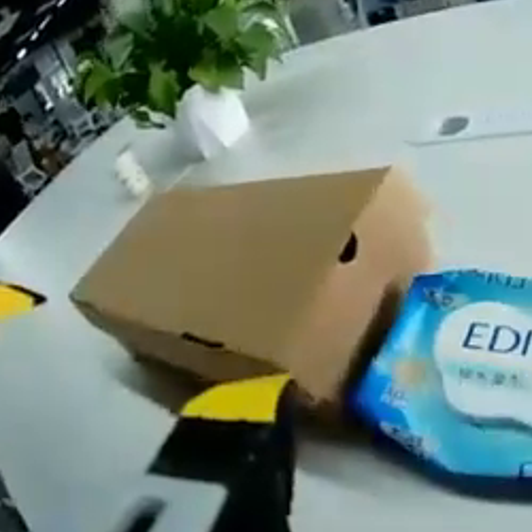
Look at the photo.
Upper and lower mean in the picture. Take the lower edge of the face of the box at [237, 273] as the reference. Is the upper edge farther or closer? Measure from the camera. farther
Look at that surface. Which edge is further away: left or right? the left edge
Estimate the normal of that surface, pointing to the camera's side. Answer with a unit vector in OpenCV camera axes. (-0.52, -0.60, -0.61)
